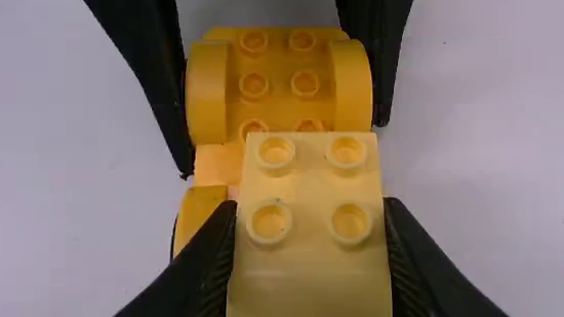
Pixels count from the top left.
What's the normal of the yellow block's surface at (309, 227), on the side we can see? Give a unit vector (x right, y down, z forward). (-0.02, -0.45, -0.89)
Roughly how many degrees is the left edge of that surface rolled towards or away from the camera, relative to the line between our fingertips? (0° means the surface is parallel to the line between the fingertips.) 3° towards.
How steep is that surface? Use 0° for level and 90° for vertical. 12°.
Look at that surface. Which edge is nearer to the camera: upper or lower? Lower.
